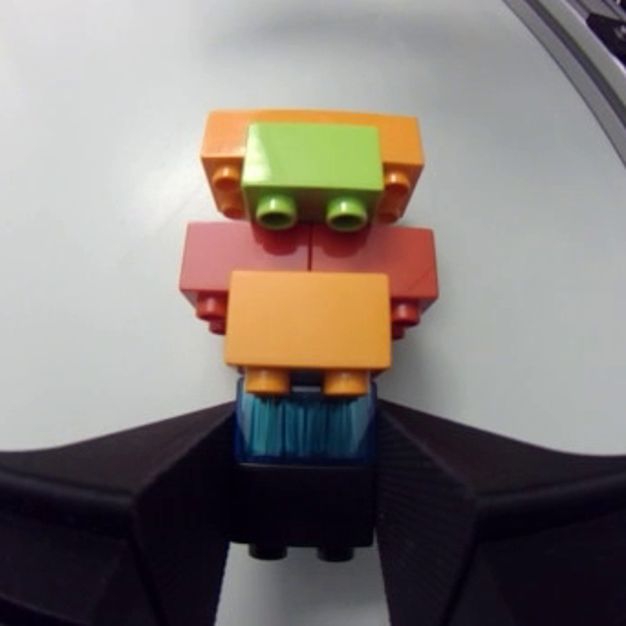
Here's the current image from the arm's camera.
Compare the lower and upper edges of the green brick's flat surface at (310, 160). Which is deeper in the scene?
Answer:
Upper
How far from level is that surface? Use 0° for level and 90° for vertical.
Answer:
2°
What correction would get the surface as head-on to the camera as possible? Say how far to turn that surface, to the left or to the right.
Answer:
Turn it 3° left
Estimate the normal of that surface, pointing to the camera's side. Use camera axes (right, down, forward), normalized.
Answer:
x=0.05, y=-0.25, z=-0.97
